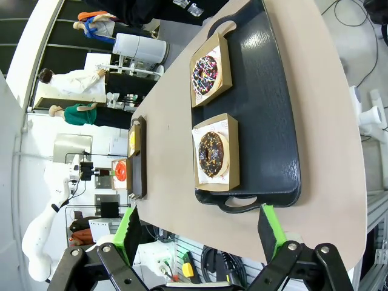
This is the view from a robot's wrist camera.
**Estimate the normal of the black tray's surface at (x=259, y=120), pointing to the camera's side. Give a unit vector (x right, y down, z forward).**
x=-0.87, y=-0.06, z=-0.50

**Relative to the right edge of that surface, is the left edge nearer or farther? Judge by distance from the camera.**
Farther

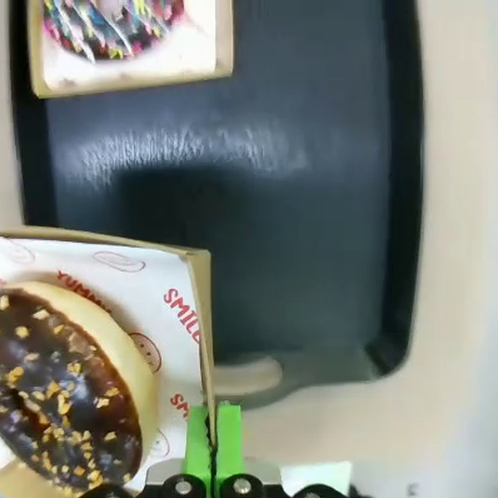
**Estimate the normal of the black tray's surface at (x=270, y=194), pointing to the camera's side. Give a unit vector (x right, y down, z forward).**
x=0.08, y=0.23, z=-0.97

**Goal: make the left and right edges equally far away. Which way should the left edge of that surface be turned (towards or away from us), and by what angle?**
Turn it away from us by 8°

